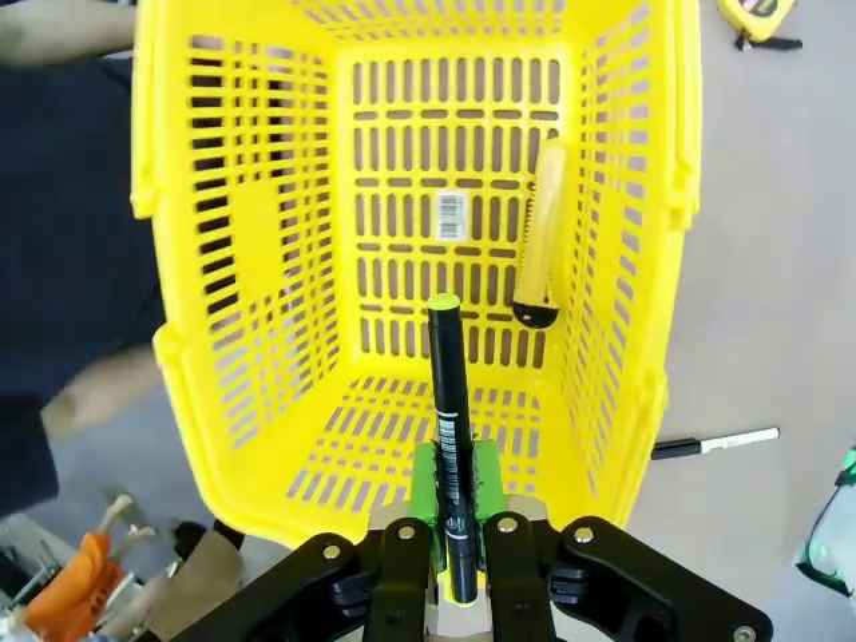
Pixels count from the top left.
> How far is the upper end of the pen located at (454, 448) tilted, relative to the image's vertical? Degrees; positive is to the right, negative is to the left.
-4
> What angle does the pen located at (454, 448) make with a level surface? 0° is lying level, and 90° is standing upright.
7 deg
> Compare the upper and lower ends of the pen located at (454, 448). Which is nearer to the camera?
upper
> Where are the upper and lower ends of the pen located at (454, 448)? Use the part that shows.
(444, 293) and (463, 602)
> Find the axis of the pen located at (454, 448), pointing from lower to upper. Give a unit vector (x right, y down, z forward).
(-0.08, -0.97, -0.22)
